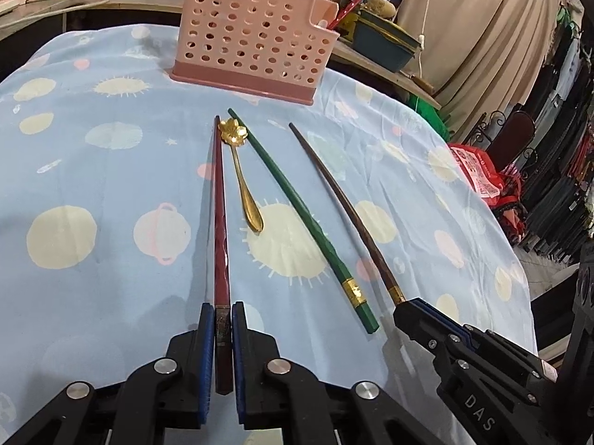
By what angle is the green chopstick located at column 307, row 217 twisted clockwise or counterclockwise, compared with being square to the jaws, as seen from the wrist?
Counterclockwise by 31 deg.

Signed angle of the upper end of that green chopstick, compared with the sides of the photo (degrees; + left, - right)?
33

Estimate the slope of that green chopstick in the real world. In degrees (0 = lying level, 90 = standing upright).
1 deg.

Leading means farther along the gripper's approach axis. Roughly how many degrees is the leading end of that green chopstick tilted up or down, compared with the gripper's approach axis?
Up by 43 deg.

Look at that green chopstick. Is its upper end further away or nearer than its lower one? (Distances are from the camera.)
Further away.

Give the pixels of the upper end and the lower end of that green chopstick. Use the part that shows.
column 228, row 109 and column 375, row 331

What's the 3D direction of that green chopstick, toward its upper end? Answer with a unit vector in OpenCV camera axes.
(-0.49, -0.77, 0.41)

